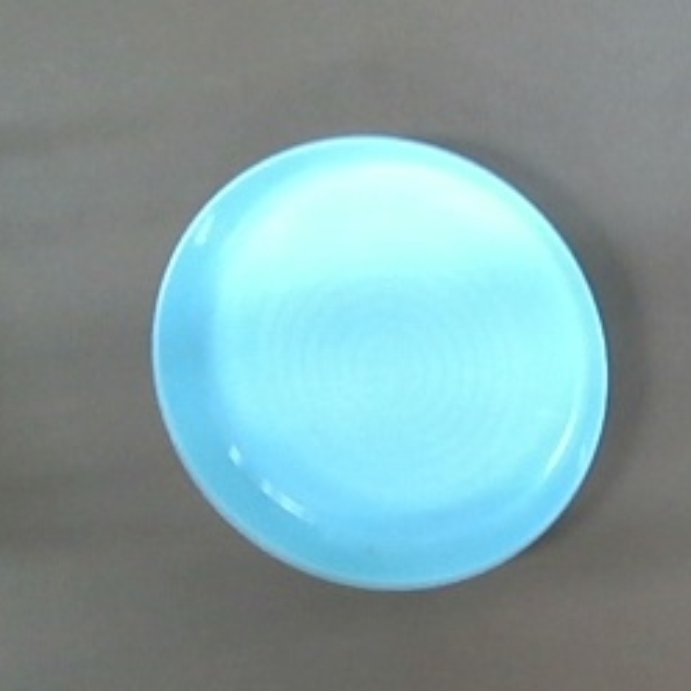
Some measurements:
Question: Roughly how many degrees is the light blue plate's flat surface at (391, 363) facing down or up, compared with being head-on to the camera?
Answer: down by 11°

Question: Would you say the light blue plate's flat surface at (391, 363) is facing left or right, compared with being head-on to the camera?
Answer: left

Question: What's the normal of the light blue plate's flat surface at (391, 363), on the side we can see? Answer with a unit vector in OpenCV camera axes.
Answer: (-0.27, 0.18, -0.95)

